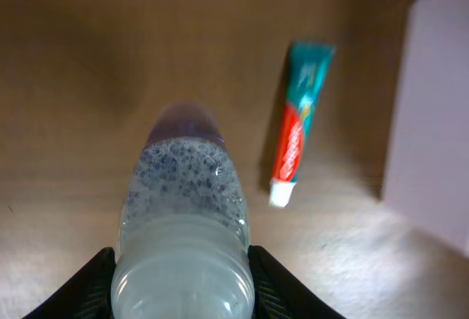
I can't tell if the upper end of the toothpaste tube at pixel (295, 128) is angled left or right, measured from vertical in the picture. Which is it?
right
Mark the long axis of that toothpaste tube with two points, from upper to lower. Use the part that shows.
(314, 43) and (277, 206)
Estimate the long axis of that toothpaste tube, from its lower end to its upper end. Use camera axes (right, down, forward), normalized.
[0.19, -0.97, -0.13]
